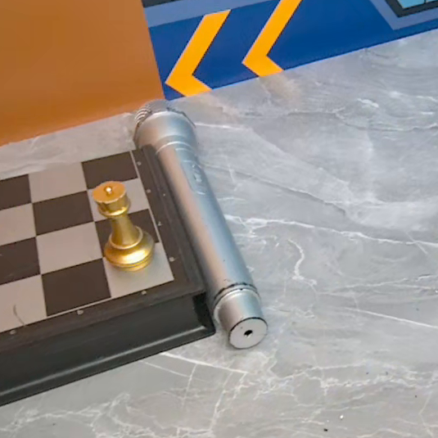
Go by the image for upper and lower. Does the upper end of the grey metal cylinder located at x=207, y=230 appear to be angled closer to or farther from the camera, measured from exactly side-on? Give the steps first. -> Ends: upper x=154, y=100; lower x=254, y=345
Axis, lower to upper (right, down, forward): [-0.27, -0.62, 0.74]
Result: Farther
